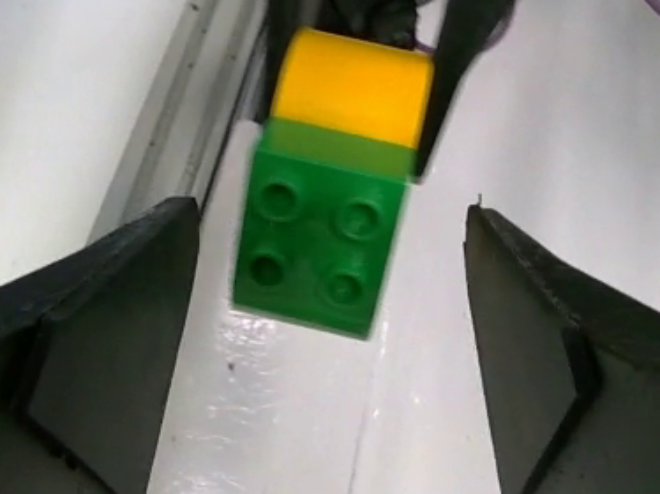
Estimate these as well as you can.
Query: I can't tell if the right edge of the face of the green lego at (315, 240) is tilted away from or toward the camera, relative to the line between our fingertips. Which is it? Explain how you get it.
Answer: Normal (right, down, forward): x=-0.19, y=0.37, z=-0.91
Line between the fingertips: x=1.00, y=0.01, z=-0.04
Result: Toward the camera
